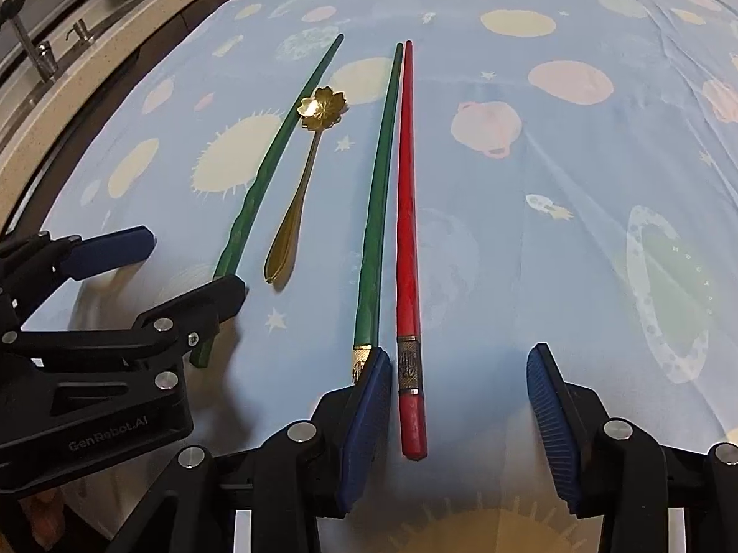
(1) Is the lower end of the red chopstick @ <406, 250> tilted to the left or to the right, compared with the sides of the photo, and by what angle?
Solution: right by 1 degree
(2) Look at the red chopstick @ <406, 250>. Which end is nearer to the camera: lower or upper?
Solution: lower
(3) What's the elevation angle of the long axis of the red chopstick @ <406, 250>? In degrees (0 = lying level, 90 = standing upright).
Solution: 1 degree
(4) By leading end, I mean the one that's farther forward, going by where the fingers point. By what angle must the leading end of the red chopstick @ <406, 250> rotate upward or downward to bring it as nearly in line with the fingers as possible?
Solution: turn it down by 45 degrees
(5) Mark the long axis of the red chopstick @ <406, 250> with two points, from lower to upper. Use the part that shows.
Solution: <415, 460> and <409, 40>
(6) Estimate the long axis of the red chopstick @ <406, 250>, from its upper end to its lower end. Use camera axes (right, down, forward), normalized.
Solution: [-0.03, 0.88, -0.48]
